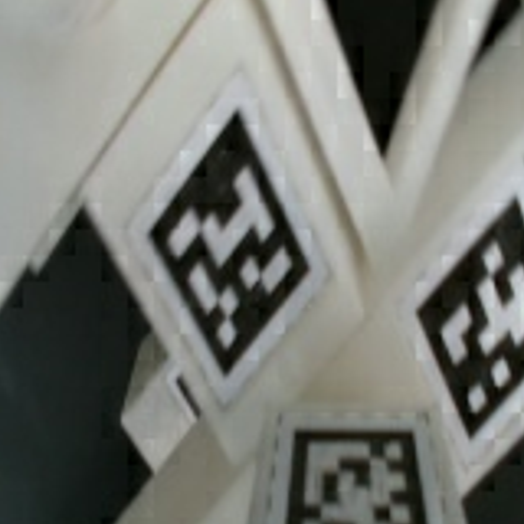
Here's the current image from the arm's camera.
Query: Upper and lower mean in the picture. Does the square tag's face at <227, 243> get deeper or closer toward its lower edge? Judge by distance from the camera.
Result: Deeper.
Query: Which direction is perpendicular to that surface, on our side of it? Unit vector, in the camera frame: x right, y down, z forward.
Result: x=-0.06, y=0.36, z=-0.93
